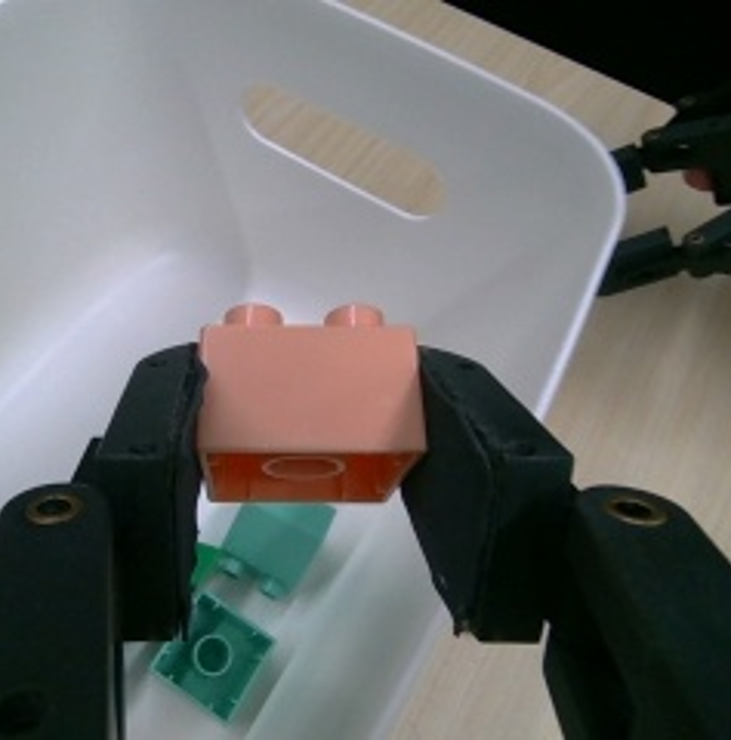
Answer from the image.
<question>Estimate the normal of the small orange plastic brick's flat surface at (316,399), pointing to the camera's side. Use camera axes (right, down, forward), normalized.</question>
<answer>[0.13, -0.34, -0.93]</answer>
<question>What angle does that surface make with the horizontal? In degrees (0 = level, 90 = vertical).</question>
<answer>11 degrees</answer>
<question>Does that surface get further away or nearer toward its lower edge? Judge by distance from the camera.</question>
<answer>Nearer</answer>
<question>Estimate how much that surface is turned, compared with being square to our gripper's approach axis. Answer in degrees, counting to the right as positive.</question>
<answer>-2</answer>
